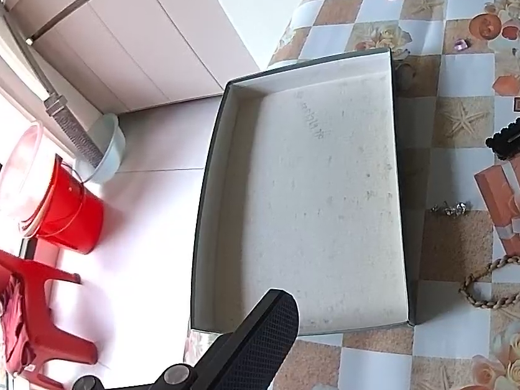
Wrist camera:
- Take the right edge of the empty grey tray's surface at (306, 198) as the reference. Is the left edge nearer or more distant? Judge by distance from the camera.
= more distant
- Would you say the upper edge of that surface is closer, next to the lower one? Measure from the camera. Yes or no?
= no
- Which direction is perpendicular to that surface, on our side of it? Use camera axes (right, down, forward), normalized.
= [-0.47, -0.42, -0.78]
